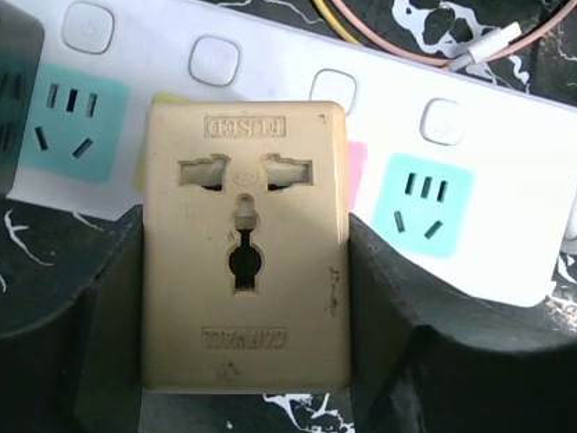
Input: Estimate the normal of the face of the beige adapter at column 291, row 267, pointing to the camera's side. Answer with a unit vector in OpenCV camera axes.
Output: [0.05, -0.03, -1.00]
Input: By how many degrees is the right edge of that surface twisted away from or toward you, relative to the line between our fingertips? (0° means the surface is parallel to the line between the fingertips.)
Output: 1° toward
